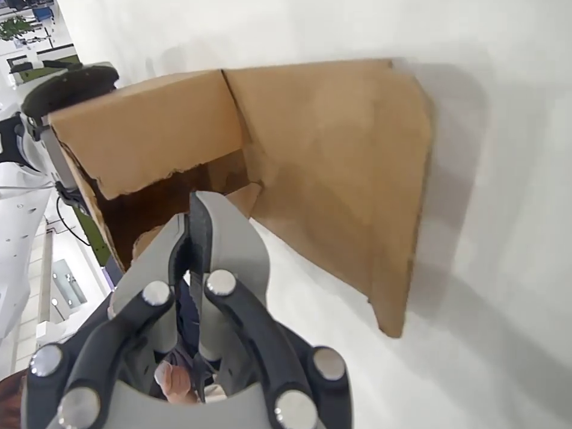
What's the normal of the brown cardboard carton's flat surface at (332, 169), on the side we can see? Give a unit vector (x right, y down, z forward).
[-0.77, 0.40, -0.50]
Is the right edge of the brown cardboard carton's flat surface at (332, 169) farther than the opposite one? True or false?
False.
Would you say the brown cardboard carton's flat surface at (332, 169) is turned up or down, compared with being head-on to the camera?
Down.
